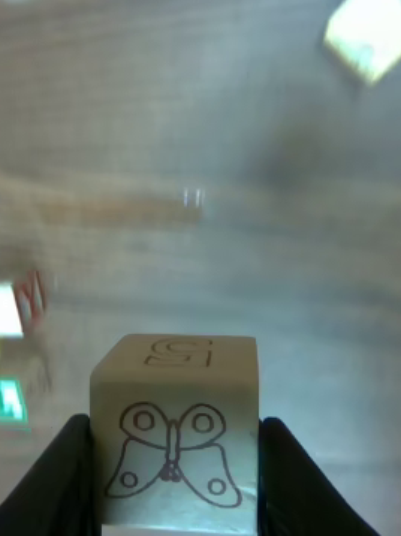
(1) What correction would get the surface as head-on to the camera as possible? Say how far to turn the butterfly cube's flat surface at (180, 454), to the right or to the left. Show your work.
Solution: Normal (right, down, forward): x=-0.05, y=0.00, z=-1.00
Result: turn it 5° right
